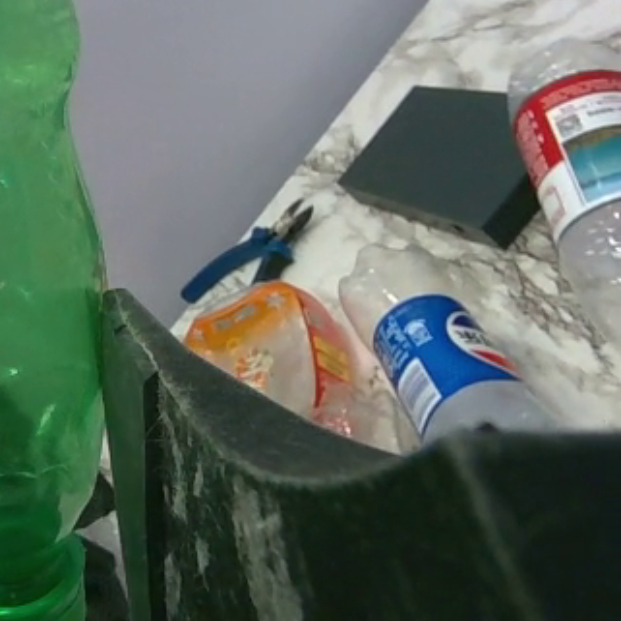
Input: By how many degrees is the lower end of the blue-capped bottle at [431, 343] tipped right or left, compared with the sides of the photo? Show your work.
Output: Ends: lower [500, 452]; upper [369, 244]
Result: right by 32°
